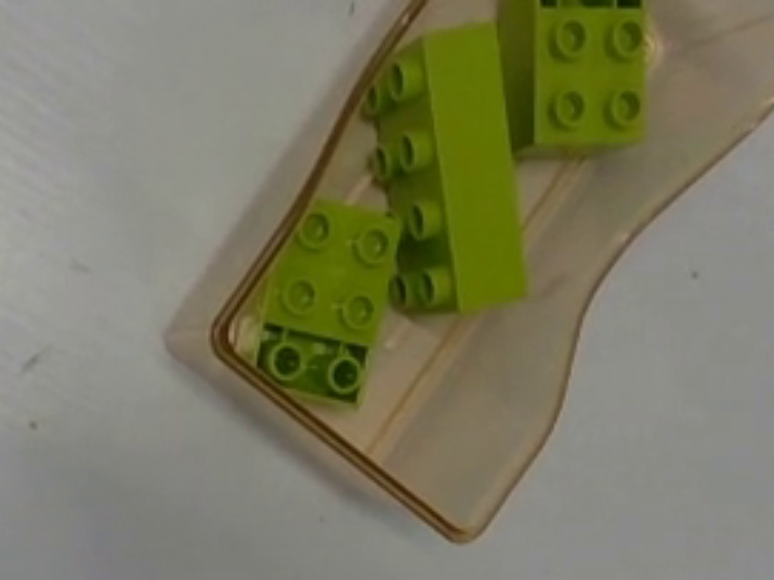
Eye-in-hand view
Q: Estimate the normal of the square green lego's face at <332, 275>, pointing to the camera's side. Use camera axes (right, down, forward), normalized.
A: x=0.42, y=-0.05, z=-0.90
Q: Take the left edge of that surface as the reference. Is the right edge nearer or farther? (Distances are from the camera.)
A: Farther
